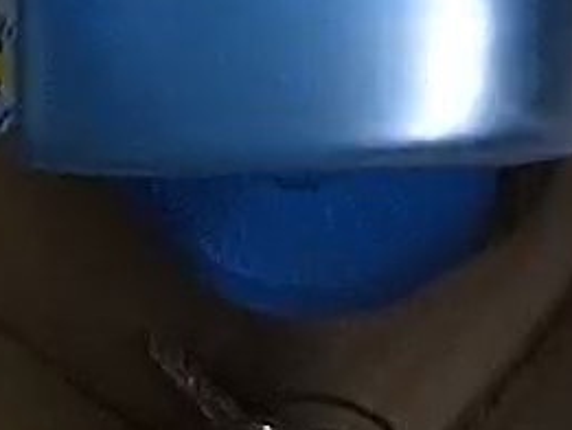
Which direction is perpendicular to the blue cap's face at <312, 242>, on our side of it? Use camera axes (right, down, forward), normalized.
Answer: [-0.19, 0.29, -0.94]
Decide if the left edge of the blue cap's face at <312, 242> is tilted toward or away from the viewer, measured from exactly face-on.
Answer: away
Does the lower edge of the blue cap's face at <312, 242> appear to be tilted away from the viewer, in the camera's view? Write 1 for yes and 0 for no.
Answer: 1
